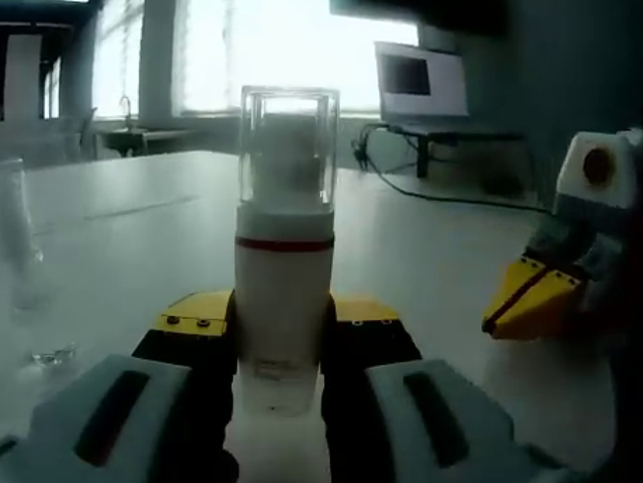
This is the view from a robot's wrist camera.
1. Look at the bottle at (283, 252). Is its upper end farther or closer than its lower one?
Closer.
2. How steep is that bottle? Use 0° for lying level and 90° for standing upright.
85°.
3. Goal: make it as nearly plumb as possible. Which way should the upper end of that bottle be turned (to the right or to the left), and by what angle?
Turn it 1° right.
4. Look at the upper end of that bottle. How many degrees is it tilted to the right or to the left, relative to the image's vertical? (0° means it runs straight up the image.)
1° left.
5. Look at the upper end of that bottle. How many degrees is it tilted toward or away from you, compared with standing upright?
5° away.
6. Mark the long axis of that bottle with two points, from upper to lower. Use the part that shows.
(279, 87) and (283, 414)
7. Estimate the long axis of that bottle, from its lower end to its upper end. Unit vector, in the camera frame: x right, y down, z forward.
[0.01, -0.95, -0.30]
